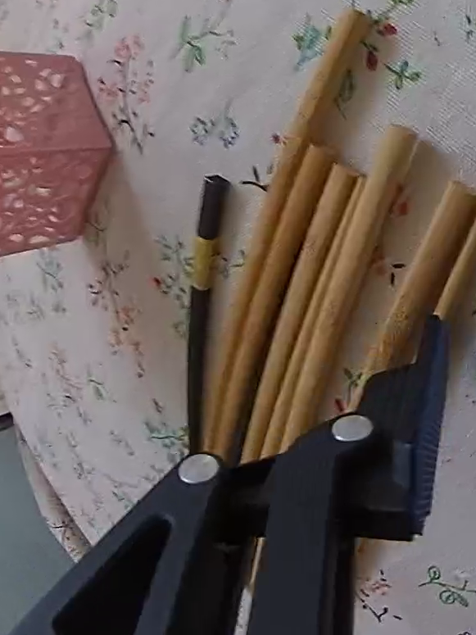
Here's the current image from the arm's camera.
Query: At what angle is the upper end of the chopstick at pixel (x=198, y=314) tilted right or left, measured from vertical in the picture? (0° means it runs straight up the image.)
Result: 4 deg right
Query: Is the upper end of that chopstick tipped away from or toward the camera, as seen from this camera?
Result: Toward the camera
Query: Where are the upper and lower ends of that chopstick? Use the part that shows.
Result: (x=216, y=175) and (x=195, y=454)
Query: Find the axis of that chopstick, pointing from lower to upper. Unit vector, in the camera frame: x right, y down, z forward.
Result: (0.12, -0.83, -0.55)
